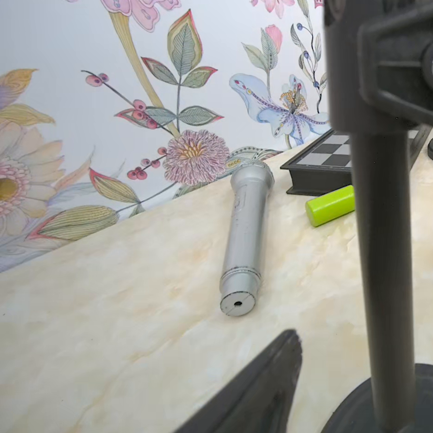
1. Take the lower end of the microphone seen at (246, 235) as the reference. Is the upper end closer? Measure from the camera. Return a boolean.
false
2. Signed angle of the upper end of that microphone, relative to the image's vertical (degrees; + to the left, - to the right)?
-6
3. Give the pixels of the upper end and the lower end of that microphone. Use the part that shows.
(254, 161) and (237, 316)
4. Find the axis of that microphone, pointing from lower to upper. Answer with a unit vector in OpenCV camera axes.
x=0.10, y=-0.56, z=0.82
